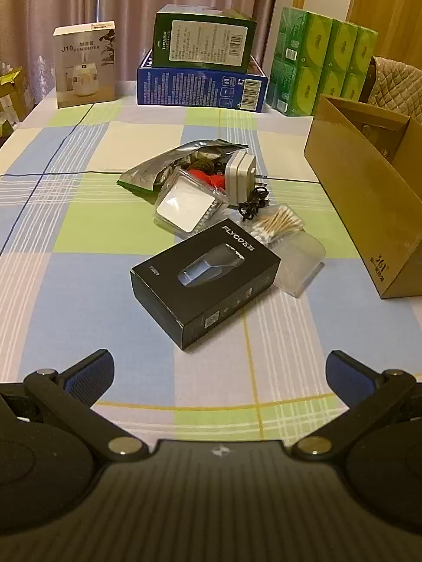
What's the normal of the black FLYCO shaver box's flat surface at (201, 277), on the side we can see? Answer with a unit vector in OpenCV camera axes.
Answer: (0.11, -0.62, -0.78)
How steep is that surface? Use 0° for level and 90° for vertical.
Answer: 1 degree.
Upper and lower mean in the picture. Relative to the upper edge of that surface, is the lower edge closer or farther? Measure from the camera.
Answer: Closer.
